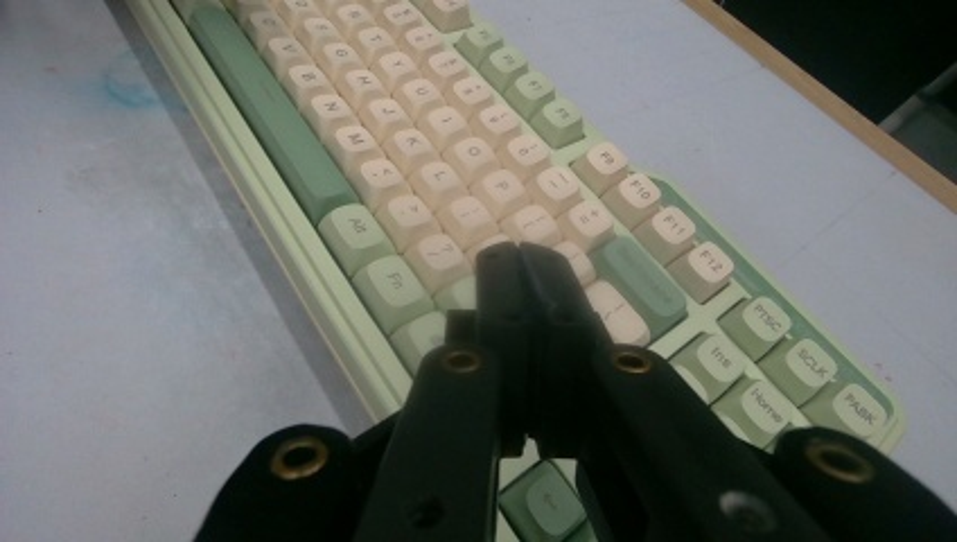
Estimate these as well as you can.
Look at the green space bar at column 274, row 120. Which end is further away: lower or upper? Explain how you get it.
Ends: upper column 201, row 7; lower column 335, row 214
Axis, lower to upper (right, down, forward): (-0.56, -0.75, 0.35)
Result: The upper end
